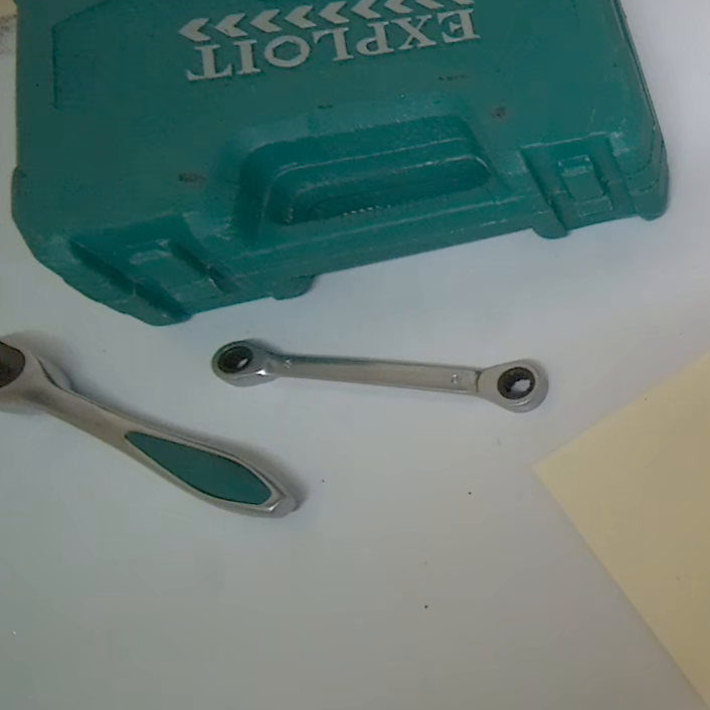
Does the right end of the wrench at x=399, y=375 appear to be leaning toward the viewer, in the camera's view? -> Yes.
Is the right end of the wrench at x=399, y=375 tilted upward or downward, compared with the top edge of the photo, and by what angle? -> 5° downward.
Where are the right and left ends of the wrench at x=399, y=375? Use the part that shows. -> x=546, y=388 and x=211, y=359
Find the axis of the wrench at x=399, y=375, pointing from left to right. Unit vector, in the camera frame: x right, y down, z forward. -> [0.82, 0.03, -0.57]
